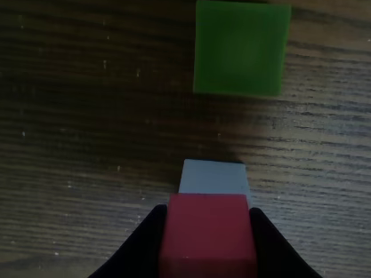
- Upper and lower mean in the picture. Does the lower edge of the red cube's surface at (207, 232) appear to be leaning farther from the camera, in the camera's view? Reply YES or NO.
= NO
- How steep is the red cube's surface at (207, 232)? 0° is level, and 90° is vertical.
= 80°
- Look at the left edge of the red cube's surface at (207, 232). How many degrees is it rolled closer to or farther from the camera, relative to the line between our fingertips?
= 2° closer to the camera
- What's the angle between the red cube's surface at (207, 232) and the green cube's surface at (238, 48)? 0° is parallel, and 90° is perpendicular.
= 80°
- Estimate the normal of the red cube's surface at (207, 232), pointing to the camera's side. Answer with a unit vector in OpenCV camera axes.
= x=-0.01, y=-0.84, z=-0.54
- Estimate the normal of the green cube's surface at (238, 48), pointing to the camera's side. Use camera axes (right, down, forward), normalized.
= x=-0.08, y=0.39, z=-0.92
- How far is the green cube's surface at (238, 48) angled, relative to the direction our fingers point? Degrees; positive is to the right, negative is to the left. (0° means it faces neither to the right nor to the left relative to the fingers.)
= 3
